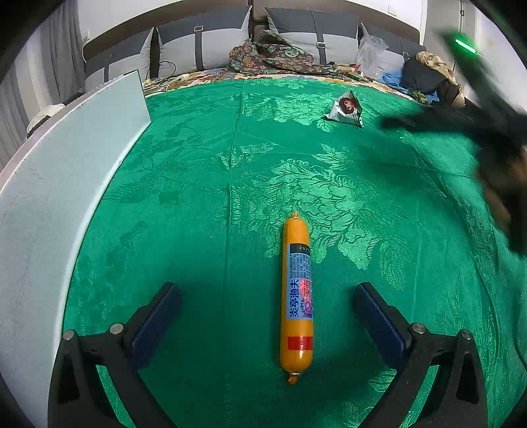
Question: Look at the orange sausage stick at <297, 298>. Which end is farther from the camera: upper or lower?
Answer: Upper.

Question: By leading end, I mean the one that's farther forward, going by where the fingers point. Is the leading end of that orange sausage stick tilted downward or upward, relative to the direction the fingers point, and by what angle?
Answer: 40° up.

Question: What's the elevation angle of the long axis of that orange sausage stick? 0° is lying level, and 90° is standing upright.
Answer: 0°.

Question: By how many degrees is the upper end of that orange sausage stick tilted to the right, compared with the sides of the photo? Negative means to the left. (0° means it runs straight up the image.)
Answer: -1

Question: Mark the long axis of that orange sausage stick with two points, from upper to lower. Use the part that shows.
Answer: <294, 212> and <296, 383>

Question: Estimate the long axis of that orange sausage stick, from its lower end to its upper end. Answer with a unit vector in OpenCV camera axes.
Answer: (0.05, -0.78, 0.62)

